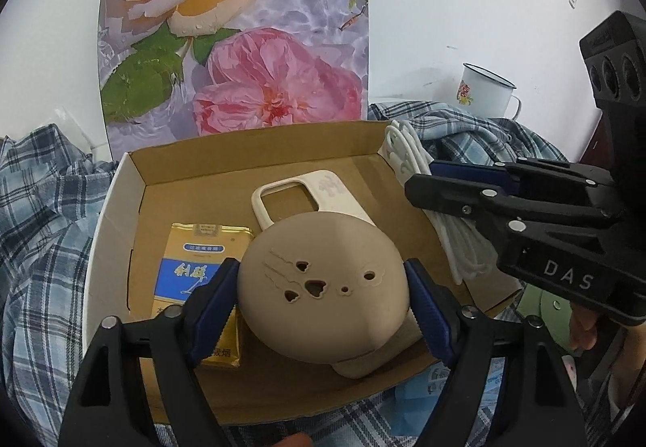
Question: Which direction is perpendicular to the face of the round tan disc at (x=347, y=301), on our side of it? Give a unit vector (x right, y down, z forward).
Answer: x=0.05, y=-0.67, z=-0.74

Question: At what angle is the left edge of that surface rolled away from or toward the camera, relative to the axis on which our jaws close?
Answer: 2° toward.

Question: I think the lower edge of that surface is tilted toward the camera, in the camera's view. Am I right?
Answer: Yes.

